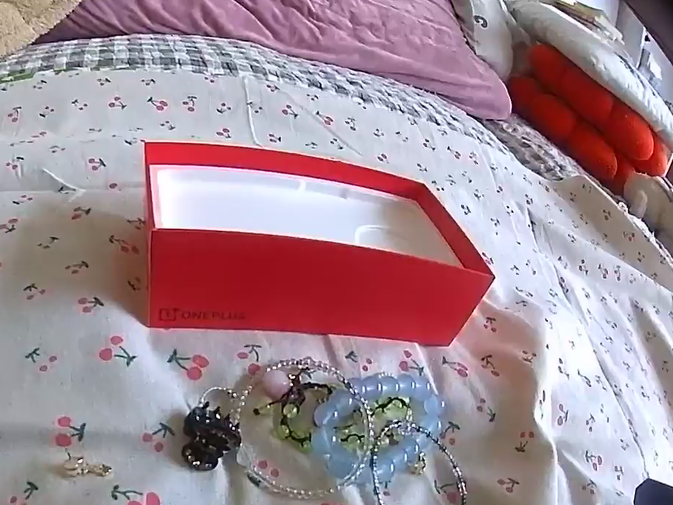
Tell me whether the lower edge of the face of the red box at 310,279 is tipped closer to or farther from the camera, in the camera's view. farther
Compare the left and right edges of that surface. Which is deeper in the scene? right
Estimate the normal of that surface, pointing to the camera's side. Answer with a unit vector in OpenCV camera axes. x=0.29, y=0.60, z=-0.75
